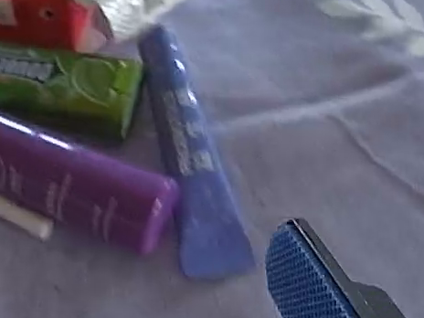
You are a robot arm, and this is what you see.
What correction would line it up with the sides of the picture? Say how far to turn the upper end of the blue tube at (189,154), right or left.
turn it 16° right
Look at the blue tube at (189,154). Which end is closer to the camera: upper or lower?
lower
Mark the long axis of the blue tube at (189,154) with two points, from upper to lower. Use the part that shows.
(150,29) and (223,280)
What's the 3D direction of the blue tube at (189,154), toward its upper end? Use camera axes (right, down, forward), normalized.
[-0.27, -0.84, 0.47]
